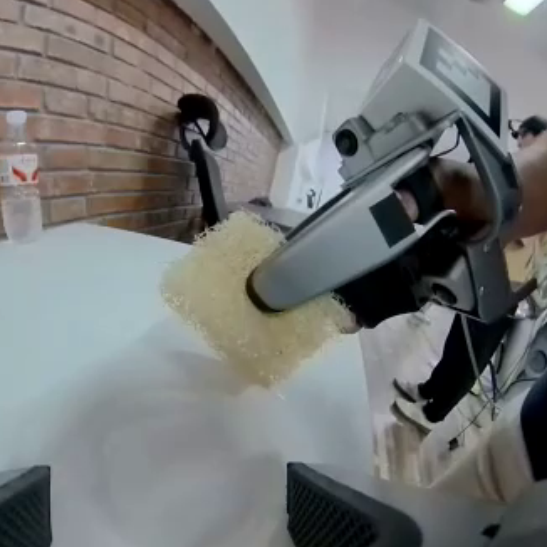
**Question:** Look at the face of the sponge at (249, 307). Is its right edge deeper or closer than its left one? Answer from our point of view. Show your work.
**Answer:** Normal (right, down, forward): [0.46, -0.26, -0.85]
Result: Deeper

